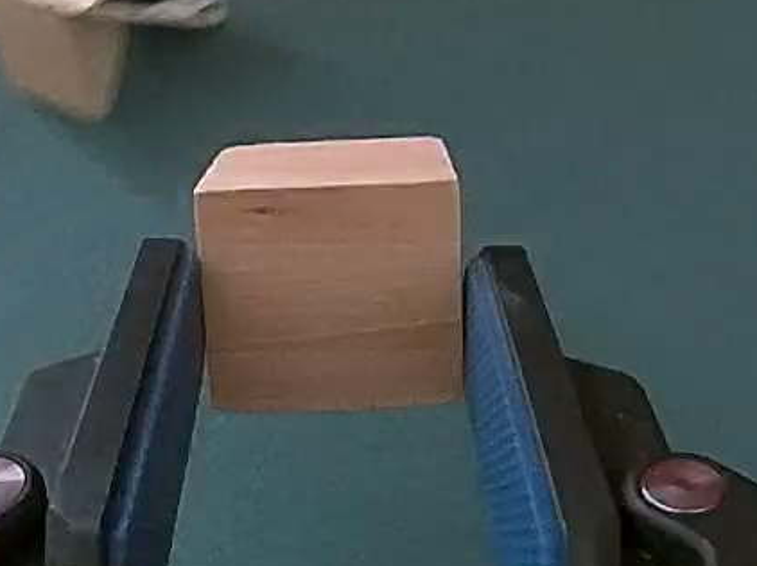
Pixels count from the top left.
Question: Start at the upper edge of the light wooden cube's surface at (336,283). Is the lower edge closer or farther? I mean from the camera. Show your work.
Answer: Normal (right, down, forward): x=0.00, y=0.35, z=-0.94
Result: Farther

